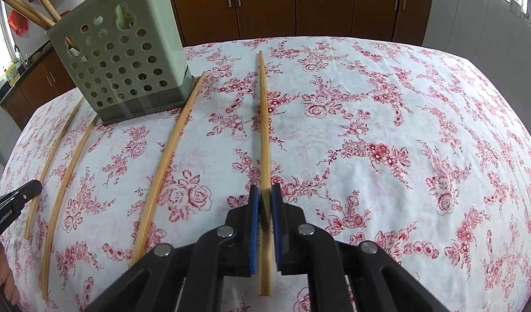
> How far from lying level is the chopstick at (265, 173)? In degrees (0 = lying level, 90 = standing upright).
0 degrees.
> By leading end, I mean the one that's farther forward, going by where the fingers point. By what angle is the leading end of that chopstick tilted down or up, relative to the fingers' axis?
Up by 35 degrees.
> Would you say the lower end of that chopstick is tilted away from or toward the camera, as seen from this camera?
Toward the camera.
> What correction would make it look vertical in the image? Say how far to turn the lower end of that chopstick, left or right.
Turn it left by 1 degree.
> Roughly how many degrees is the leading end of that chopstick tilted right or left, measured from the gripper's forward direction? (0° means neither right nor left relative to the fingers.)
Left by 1 degree.
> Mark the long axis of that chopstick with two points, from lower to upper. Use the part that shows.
(267, 295) and (263, 50)
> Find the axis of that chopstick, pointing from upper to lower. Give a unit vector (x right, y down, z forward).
x=0.02, y=0.81, z=-0.59
